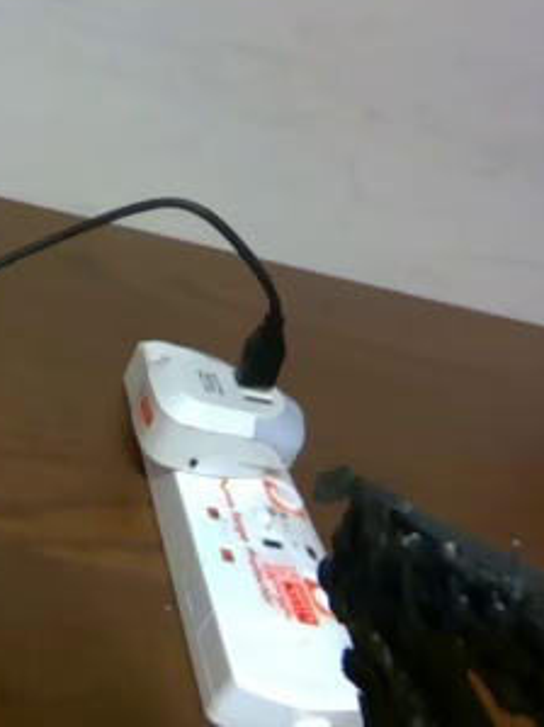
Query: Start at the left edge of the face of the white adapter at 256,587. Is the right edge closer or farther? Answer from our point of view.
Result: farther
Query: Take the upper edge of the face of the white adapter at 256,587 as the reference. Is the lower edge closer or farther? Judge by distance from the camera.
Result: closer
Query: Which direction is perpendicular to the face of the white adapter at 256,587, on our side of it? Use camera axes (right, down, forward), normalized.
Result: (0.36, -0.80, -0.48)
